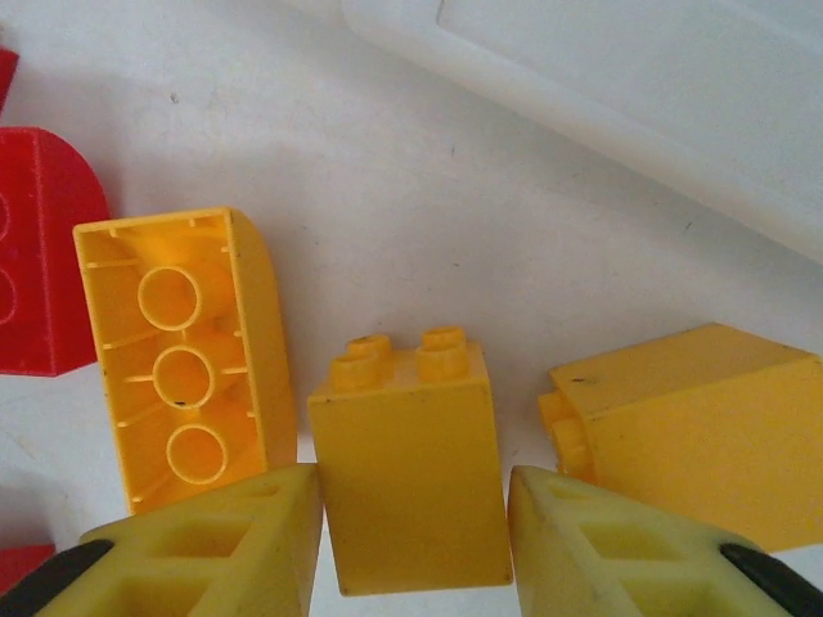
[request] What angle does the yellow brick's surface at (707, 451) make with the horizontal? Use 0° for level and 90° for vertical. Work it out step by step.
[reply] Normal (right, down, forward): x=-0.08, y=0.12, z=-0.99
Up: x=-0.08, y=0.14, z=-0.99
Result: 1 degree
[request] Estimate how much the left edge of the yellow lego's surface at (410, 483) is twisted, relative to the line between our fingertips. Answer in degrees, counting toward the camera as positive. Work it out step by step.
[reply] Normal (right, down, forward): x=-0.08, y=0.13, z=-0.99
Line between the fingertips: x=1.00, y=0.01, z=0.00
Result: -4
